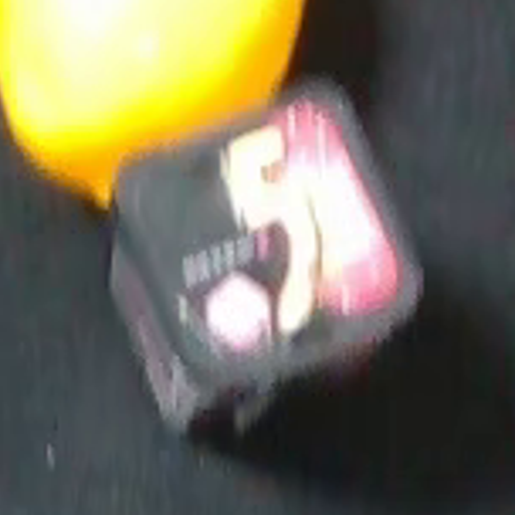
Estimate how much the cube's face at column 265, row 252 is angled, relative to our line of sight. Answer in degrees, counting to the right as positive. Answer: 7
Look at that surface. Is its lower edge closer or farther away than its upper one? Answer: closer
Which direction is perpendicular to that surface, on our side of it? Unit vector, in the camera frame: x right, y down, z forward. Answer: [0.11, -0.22, -0.97]
